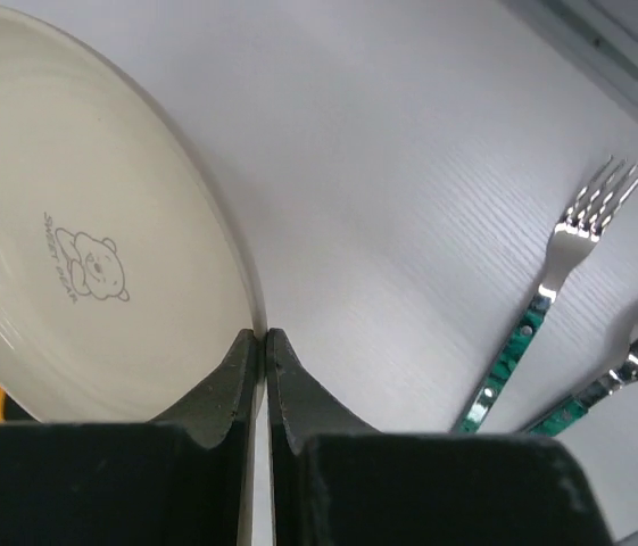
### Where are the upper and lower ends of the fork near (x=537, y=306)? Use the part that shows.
(x=620, y=158) and (x=463, y=437)

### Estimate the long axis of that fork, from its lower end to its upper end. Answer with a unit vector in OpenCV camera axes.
[0.39, -0.90, -0.18]

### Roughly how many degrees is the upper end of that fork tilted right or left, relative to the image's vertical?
Right by 29°

